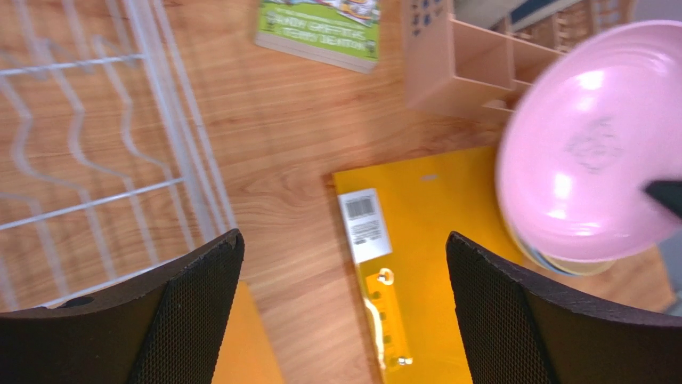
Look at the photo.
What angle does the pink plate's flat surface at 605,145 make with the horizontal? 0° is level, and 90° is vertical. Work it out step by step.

Normal (right, down, forward): [-0.11, 0.32, -0.94]
Up: [0.37, -0.14, -0.92]
Result: 39 degrees

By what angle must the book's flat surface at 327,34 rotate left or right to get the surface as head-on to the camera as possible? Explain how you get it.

Normal (right, down, forward): [0.36, -0.14, -0.92]
Result: turn it 23 degrees left

